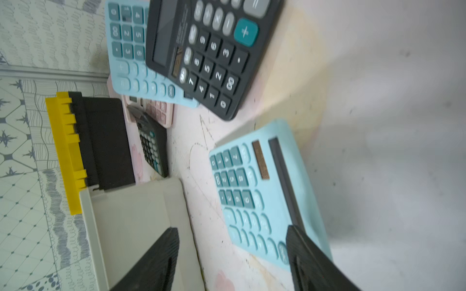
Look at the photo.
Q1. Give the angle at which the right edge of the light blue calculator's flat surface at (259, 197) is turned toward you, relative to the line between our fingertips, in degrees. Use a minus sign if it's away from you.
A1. 53

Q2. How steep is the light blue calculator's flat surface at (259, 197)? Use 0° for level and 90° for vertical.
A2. 8 deg

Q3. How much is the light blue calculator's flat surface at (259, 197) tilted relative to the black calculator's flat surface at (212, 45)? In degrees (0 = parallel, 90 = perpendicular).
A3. 19 deg

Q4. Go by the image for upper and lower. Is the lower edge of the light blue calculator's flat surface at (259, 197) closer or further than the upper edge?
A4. further

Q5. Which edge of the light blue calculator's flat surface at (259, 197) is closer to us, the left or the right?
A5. the right edge

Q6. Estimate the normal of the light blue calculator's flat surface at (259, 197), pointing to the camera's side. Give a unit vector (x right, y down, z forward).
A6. x=-0.79, y=0.19, z=-0.58

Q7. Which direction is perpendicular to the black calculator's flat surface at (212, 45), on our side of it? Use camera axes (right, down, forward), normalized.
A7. x=-0.54, y=0.21, z=-0.81

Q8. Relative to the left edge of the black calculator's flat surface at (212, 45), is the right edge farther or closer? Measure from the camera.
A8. closer

